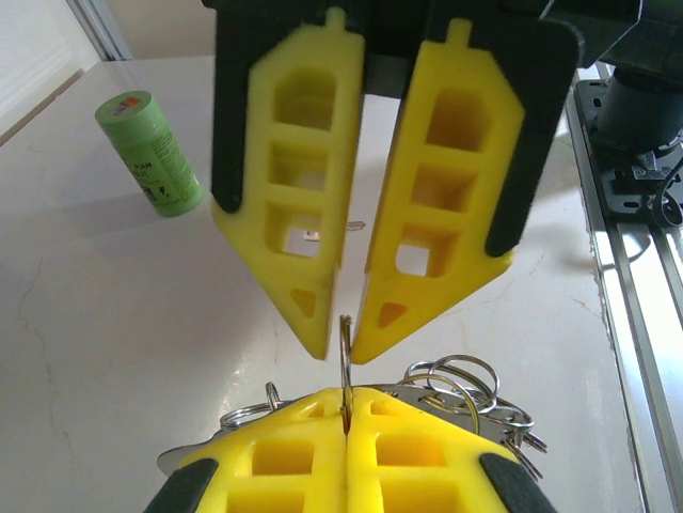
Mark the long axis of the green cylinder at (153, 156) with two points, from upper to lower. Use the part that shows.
(115, 96) and (187, 210)

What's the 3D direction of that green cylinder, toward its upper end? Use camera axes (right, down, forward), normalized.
(-0.19, -0.64, -0.75)

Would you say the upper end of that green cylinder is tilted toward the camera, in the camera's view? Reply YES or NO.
YES

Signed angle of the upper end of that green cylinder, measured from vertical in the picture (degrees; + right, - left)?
-32

